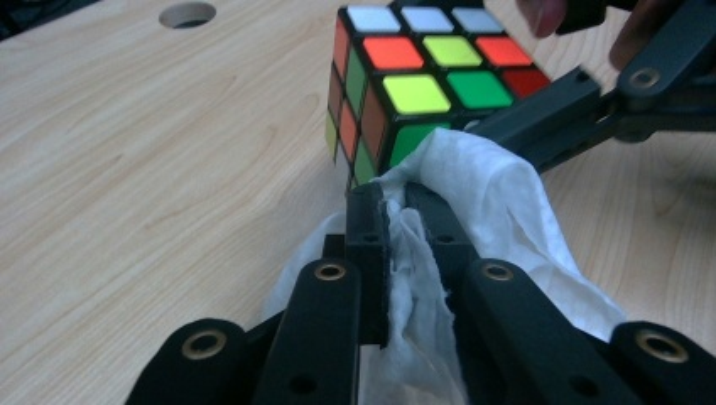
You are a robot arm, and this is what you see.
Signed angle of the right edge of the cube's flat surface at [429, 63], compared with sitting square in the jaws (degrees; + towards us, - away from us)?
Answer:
-7
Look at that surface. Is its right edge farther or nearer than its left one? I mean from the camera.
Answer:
farther
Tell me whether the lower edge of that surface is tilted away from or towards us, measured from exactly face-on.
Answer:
towards
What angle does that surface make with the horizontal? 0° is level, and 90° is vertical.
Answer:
7°
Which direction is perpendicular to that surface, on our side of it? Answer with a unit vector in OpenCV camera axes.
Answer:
(0.12, -0.56, -0.82)
